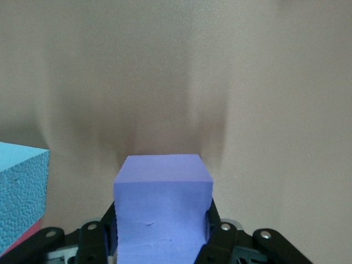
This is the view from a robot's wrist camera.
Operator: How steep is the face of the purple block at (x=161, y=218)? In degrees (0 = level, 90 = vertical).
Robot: 3 degrees
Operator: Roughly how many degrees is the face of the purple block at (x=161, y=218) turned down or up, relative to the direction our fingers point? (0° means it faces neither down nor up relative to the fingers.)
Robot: down by 3 degrees
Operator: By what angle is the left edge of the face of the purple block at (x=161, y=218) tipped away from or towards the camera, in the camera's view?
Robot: towards the camera by 1 degree
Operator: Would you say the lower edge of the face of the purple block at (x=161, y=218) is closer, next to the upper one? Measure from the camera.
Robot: no
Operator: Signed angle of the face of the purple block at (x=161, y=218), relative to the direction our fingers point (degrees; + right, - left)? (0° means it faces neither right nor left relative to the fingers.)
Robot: 5
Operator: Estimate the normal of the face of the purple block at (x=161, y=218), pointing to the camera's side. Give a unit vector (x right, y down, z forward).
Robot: (0.08, 0.13, -0.99)
